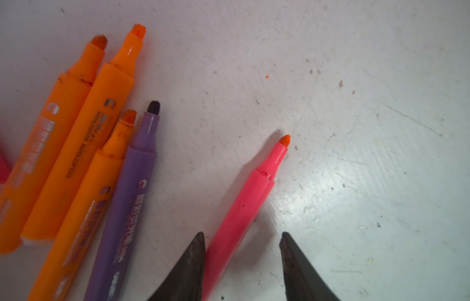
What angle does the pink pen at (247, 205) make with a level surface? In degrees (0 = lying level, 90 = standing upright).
5 degrees.

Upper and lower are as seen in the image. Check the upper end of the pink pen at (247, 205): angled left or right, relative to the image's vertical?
Right.

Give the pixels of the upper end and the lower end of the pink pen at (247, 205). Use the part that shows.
(288, 135) and (194, 294)

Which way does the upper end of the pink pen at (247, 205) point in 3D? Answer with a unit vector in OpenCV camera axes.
[0.55, -0.83, 0.05]

